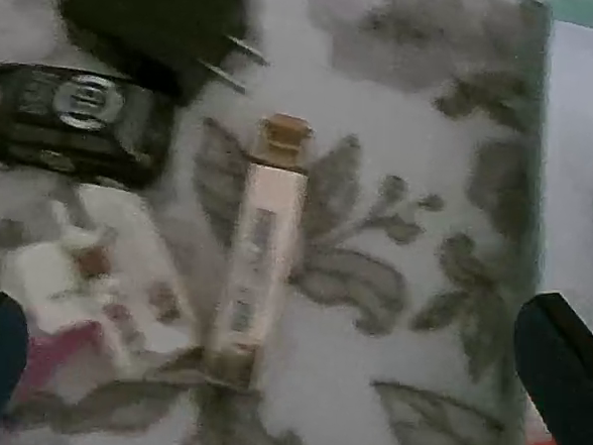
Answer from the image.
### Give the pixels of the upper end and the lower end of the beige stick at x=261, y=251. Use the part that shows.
x=290, y=116 and x=232, y=385

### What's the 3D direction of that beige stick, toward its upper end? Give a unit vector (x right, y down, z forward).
[0.19, -0.95, 0.26]

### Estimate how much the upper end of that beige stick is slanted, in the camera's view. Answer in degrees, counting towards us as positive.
-12

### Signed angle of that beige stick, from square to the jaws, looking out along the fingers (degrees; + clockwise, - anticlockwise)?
15

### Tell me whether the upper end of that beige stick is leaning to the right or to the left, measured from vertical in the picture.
Right

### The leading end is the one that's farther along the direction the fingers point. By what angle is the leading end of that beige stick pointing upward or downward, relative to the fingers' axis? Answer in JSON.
{"direction": "up", "degrees": 51}

